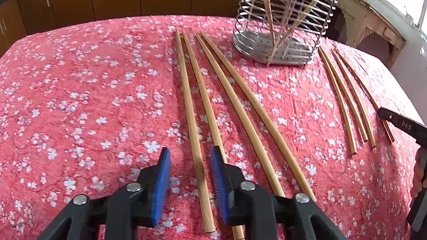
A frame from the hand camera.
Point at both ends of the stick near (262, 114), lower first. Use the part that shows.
(312, 202) and (201, 31)

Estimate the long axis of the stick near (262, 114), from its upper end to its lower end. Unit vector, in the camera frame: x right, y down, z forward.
(0.38, 0.77, -0.51)

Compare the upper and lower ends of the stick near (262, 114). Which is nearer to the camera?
Lower

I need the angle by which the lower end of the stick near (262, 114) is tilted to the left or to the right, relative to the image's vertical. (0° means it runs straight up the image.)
Right by 33 degrees

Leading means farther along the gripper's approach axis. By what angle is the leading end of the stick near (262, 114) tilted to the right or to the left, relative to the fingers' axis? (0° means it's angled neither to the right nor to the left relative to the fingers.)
Left by 21 degrees

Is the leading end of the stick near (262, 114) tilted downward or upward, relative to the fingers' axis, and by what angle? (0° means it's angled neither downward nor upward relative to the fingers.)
Up by 35 degrees

